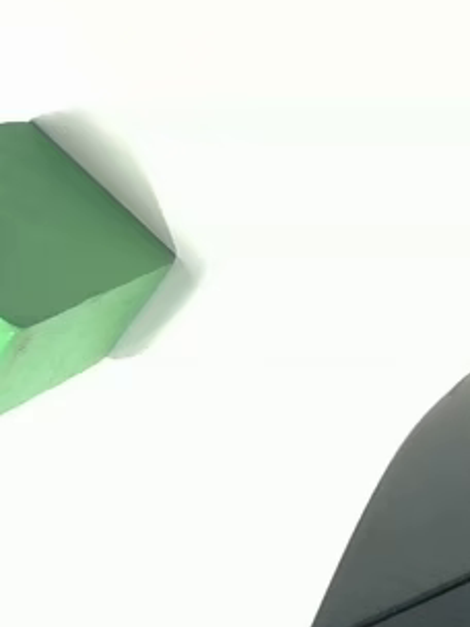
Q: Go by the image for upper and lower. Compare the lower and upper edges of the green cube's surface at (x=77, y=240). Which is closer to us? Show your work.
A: Normal (right, down, forward): x=0.44, y=-0.57, z=-0.70
Result: lower
